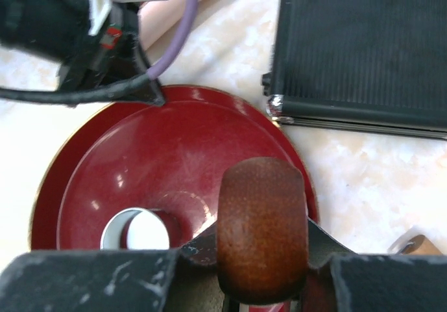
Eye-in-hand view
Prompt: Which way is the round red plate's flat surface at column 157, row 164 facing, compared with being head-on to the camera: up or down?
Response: up

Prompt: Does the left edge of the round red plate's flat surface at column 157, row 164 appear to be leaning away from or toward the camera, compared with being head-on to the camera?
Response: away

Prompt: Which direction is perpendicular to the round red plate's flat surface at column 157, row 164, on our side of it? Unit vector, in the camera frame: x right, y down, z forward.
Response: x=-0.22, y=-0.16, z=-0.96

